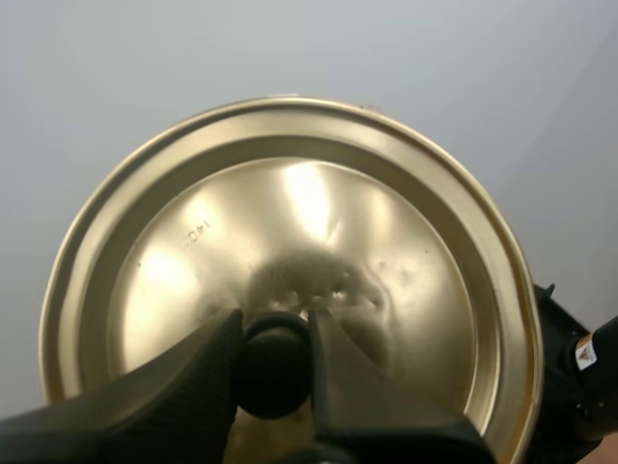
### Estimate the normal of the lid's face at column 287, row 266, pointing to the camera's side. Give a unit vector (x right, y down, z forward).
(-0.05, 0.02, -1.00)

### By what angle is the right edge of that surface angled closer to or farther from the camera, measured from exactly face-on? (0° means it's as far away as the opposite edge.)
6° closer.

